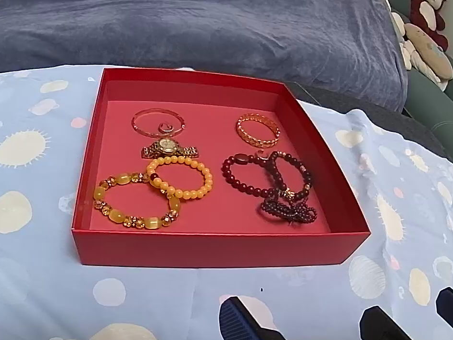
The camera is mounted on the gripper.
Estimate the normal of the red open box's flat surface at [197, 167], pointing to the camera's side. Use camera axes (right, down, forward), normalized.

x=0.24, y=-0.71, z=-0.67

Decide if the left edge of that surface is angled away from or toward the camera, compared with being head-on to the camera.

toward

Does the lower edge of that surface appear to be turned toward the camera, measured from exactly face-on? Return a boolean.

true

